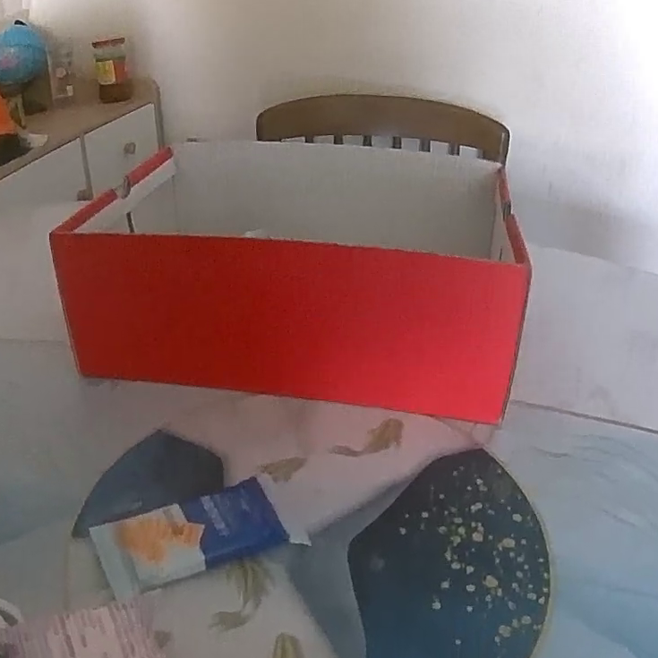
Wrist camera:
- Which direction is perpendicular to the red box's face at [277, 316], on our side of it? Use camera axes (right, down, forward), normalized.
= (-0.16, 0.53, -0.83)
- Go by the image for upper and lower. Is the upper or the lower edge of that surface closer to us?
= upper
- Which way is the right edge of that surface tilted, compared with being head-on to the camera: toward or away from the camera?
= toward
